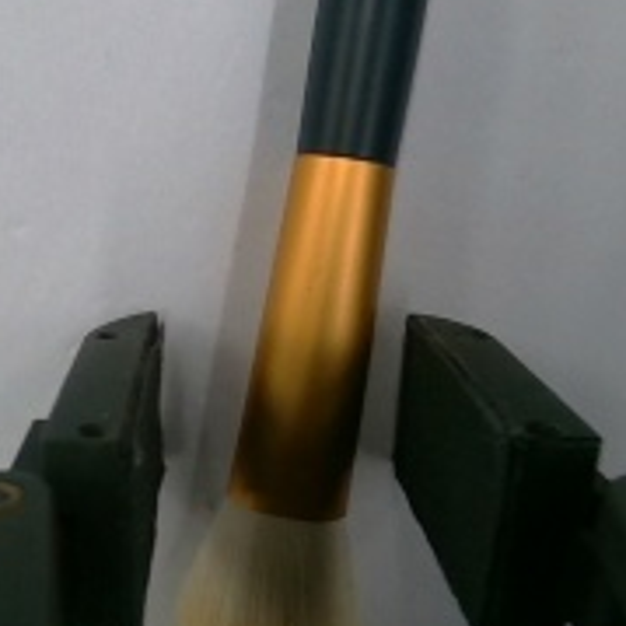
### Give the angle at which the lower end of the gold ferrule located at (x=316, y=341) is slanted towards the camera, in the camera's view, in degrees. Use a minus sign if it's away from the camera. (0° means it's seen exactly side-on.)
-5

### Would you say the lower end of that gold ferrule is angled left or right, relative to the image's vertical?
Left.

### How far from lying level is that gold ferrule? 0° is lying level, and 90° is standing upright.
4°.

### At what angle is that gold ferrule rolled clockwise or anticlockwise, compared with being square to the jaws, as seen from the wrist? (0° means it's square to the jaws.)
Clockwise by 11°.

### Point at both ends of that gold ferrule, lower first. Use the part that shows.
(x=278, y=516) and (x=355, y=159)

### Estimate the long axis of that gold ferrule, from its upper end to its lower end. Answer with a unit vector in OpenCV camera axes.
[-0.20, 0.98, 0.05]

